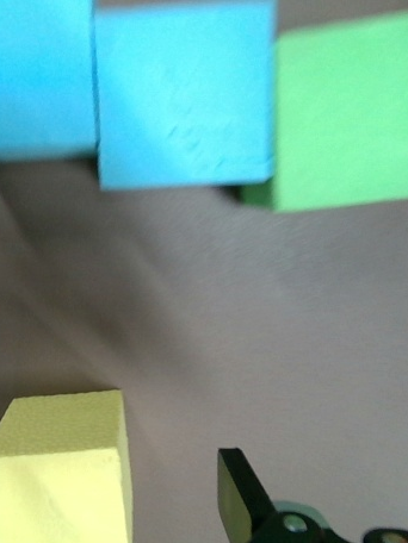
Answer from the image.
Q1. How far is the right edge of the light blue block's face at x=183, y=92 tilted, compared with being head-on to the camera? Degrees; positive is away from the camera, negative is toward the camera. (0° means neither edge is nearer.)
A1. 5

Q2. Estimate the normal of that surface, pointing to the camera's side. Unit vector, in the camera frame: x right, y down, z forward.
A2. x=0.14, y=0.19, z=-0.97

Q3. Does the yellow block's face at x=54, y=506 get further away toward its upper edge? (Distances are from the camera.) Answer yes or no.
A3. No.

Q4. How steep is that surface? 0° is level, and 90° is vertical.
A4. 2°.

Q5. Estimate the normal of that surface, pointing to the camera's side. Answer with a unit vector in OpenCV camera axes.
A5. x=0.13, y=0.16, z=-0.98

